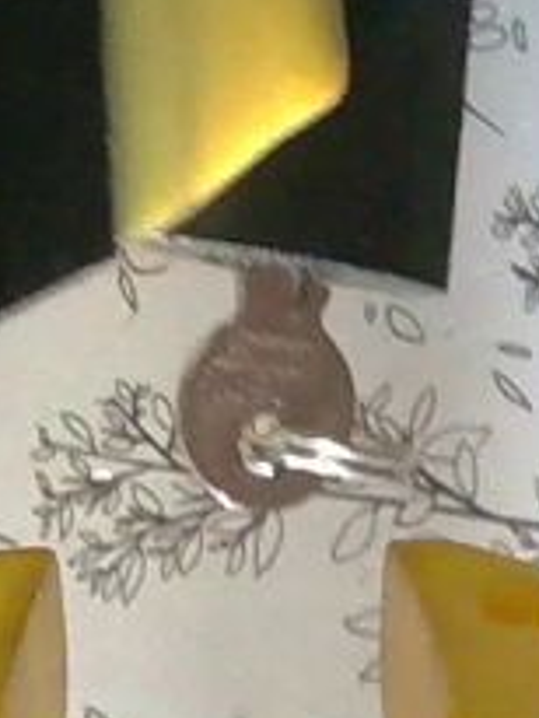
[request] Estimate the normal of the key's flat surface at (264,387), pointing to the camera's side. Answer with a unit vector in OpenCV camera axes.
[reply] [0.05, 0.04, -1.00]
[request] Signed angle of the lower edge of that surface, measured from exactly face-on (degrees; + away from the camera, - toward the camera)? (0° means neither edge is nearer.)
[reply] 3
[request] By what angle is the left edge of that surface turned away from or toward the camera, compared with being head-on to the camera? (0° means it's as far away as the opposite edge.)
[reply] 3° toward
